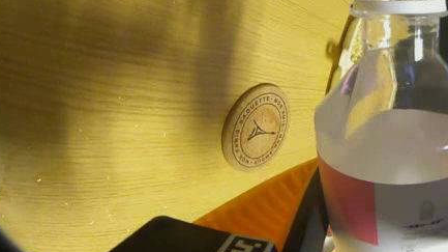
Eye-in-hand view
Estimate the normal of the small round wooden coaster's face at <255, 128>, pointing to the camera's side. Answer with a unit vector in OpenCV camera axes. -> (0.71, 0.28, -0.64)
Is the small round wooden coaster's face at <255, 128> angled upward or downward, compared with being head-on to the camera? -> Downward
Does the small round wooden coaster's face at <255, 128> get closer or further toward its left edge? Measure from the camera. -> Closer
